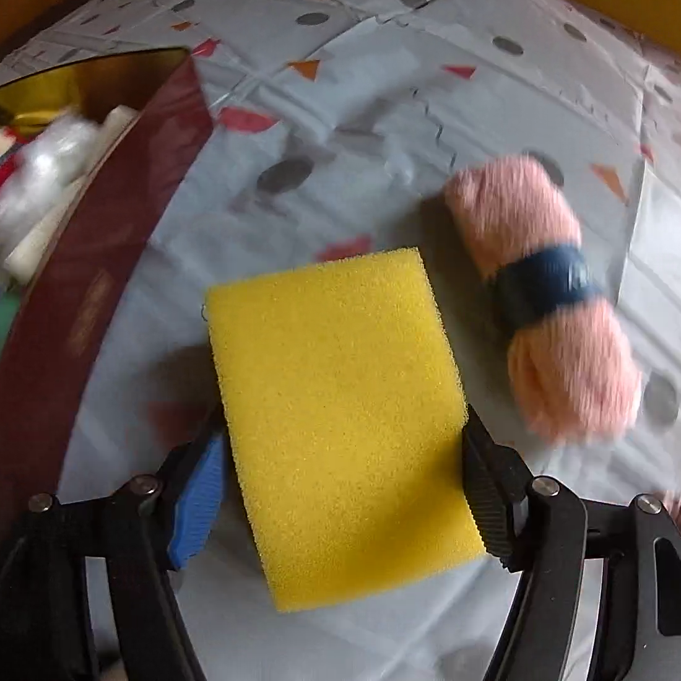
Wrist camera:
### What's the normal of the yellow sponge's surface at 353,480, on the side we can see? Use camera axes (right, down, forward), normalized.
x=0.11, y=-0.10, z=-0.99

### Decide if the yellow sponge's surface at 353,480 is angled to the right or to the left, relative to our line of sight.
to the right

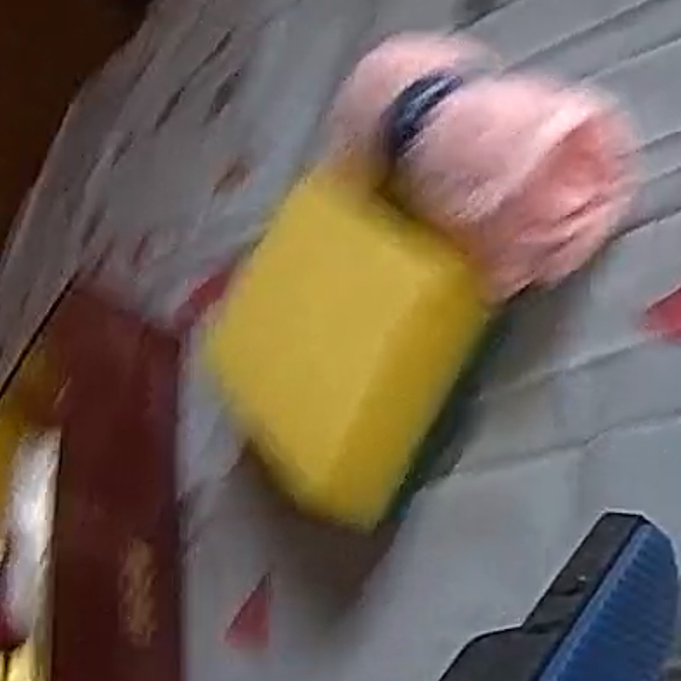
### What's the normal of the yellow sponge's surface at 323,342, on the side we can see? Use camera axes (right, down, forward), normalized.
x=-0.77, y=-0.39, z=-0.51

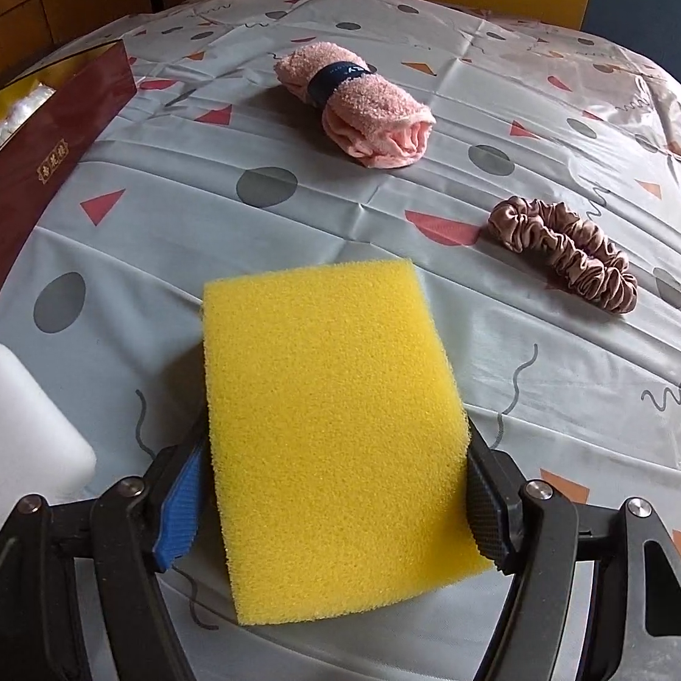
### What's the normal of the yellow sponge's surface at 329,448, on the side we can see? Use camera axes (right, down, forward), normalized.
x=0.08, y=-0.49, z=-0.87

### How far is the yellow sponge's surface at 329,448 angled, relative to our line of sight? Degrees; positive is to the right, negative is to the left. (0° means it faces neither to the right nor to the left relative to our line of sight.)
3

